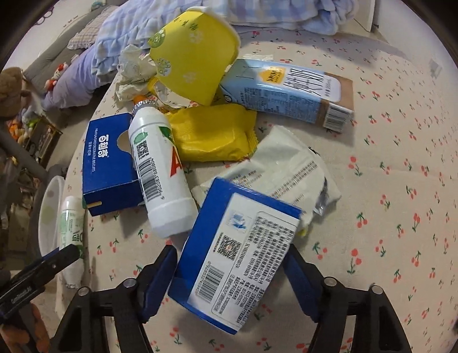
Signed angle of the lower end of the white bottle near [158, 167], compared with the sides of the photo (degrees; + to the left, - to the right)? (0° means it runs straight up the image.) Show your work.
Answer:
Ends: lower [179, 233]; upper [144, 100]
Result: -15
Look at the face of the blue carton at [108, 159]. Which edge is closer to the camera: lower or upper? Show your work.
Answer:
Normal (right, down, forward): x=0.38, y=-0.50, z=-0.78
Result: lower
